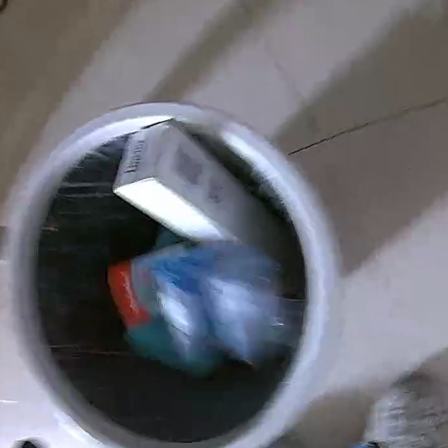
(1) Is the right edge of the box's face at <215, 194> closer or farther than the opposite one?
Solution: farther
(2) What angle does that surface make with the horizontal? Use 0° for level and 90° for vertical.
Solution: 71 deg
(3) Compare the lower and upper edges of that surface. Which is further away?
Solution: upper
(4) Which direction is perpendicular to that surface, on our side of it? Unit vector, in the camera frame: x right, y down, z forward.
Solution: (0.80, -0.08, -0.59)
